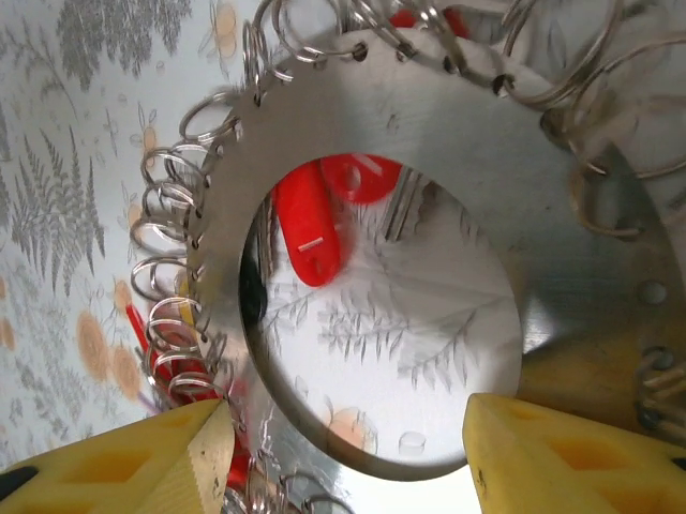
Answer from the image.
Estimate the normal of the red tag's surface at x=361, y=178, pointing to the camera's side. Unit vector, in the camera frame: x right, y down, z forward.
(-0.56, 0.45, -0.70)
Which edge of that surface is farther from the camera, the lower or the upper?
lower
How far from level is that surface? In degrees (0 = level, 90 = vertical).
19 degrees
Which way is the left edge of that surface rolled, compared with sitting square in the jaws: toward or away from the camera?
away
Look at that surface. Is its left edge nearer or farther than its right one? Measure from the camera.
farther
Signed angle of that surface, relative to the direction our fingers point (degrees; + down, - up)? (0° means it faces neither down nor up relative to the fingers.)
7
